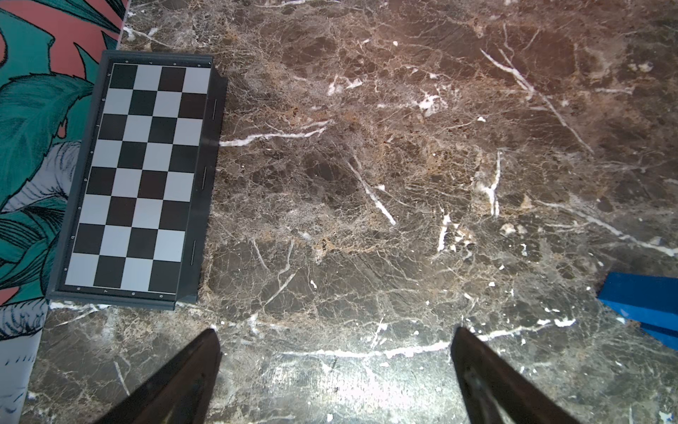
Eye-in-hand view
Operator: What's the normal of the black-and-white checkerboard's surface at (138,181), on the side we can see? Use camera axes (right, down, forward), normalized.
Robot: (0.00, -0.14, -0.99)
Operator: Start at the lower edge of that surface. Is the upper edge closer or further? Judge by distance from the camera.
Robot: Further.
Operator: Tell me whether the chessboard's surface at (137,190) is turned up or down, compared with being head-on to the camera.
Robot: Up.
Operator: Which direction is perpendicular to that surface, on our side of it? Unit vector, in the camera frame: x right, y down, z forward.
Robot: (0.00, -0.14, -0.99)
